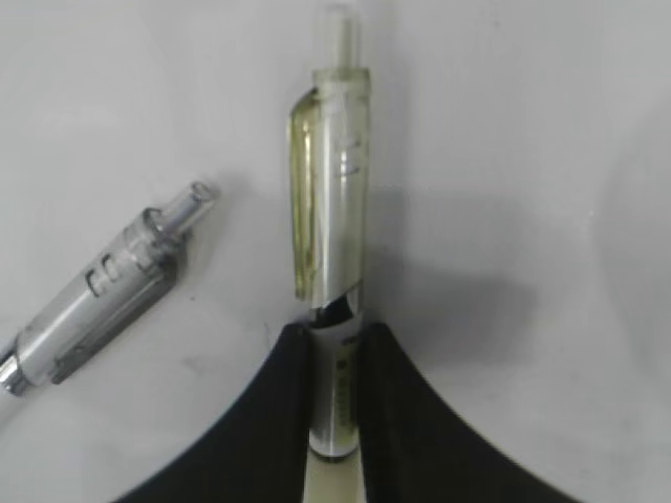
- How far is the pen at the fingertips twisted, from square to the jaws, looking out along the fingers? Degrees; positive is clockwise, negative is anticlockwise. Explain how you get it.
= Ends: upper (331, 4); lower (334, 459)
Axis, lower to upper (right, down, forward): (-0.01, -0.96, -0.29)
Fingers: (-0.02, -0.45, 0.89)
Result: 0
